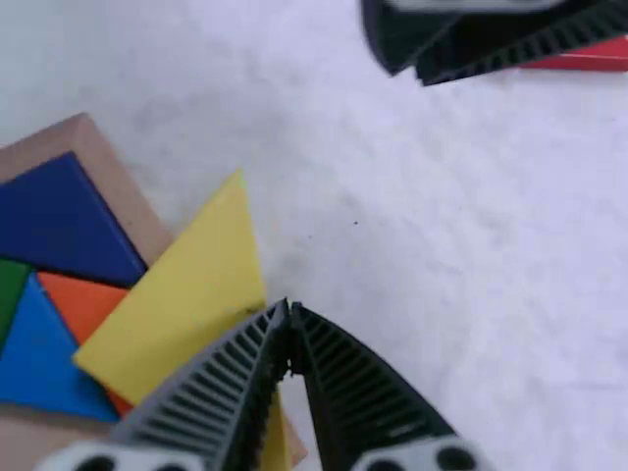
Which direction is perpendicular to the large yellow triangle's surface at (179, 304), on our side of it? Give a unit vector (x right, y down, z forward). [0.38, -0.16, -0.91]
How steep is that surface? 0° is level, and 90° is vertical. 13 degrees
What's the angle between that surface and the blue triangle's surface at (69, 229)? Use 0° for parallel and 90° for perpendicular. 13 degrees
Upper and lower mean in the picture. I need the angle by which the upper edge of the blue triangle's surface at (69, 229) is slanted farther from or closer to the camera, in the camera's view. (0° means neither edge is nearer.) 6 degrees farther from the camera
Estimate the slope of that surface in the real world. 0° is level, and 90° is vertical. 3 degrees
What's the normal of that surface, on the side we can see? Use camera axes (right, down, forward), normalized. [0.18, -0.08, -0.98]
